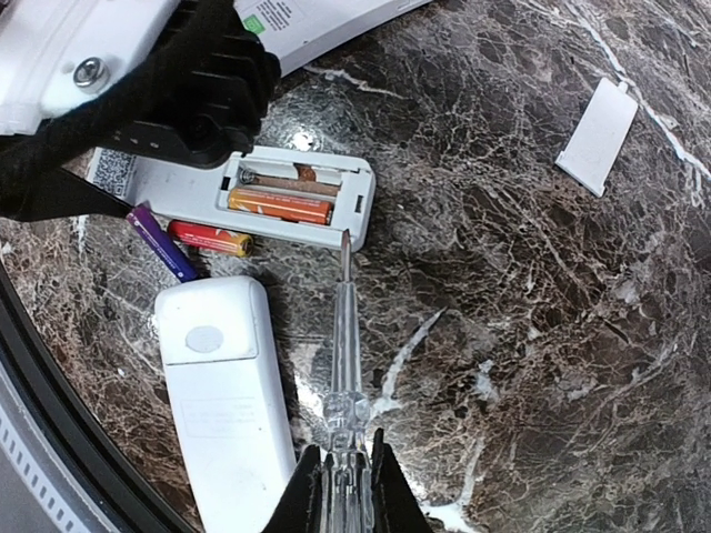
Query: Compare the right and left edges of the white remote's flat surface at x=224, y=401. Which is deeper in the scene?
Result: The left edge
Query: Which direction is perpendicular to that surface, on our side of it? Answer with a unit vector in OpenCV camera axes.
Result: [-0.12, -0.06, -0.99]
